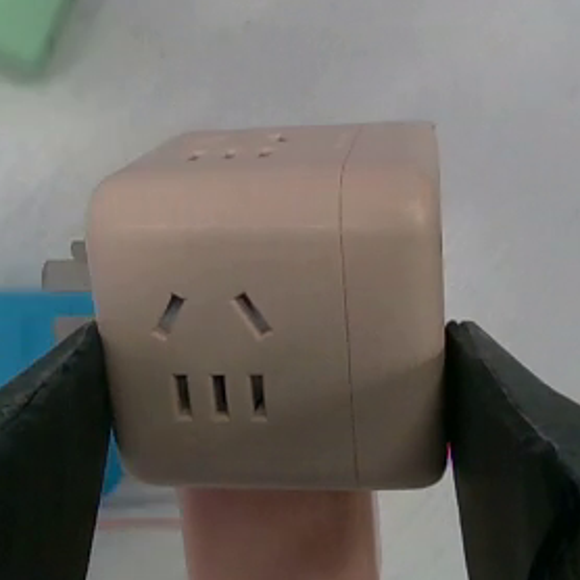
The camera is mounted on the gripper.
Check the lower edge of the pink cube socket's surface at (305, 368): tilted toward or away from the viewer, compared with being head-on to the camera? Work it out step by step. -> Normal (right, down, forward): [-0.15, 0.27, -0.95]
Result: Away from the viewer.
